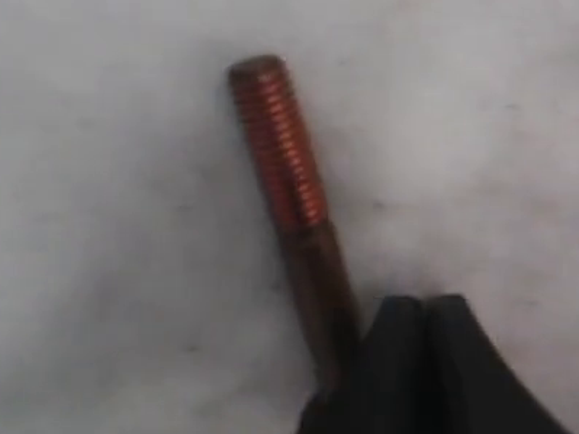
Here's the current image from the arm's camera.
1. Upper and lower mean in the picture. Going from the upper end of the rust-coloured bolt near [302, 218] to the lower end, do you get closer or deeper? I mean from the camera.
deeper
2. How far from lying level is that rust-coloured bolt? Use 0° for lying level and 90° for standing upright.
2 degrees
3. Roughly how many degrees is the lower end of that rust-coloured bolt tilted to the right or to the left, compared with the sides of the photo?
16 degrees to the right
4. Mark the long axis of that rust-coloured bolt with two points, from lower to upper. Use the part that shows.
[350, 384] and [255, 57]
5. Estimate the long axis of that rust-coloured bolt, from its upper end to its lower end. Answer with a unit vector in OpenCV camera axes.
x=0.27, y=0.87, z=0.41
